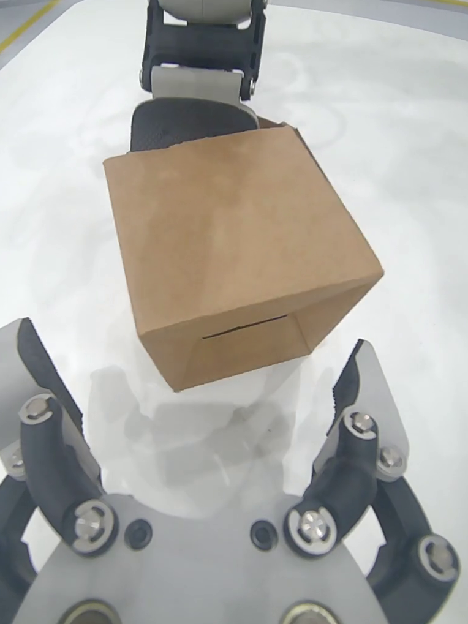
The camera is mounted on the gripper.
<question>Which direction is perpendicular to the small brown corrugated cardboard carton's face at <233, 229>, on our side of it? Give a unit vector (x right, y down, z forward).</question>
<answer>x=0.05, y=-0.44, z=-0.90</answer>
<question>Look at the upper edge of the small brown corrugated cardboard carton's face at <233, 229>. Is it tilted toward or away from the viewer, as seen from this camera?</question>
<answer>away</answer>
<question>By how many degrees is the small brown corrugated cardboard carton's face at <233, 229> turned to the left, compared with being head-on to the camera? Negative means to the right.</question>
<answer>-3</answer>
